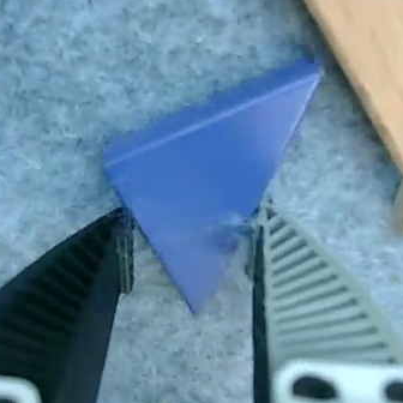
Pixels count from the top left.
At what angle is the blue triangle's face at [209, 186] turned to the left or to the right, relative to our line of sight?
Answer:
right by 7 degrees
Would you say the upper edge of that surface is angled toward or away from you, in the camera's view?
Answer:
toward
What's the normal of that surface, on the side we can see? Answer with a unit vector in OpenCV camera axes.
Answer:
x=0.09, y=0.59, z=-0.80
